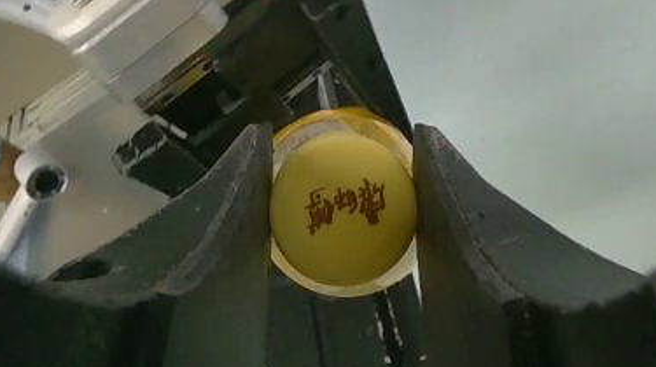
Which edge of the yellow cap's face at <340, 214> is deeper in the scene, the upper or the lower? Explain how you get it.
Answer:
Normal (right, down, forward): x=-0.03, y=0.12, z=-0.99
Result: lower
